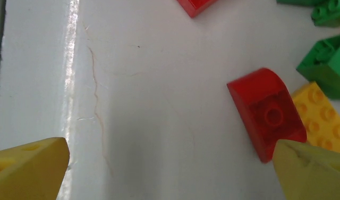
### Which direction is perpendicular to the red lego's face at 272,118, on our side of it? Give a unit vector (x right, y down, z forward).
(0.02, 0.03, -1.00)

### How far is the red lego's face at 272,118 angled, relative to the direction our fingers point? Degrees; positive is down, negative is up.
-32

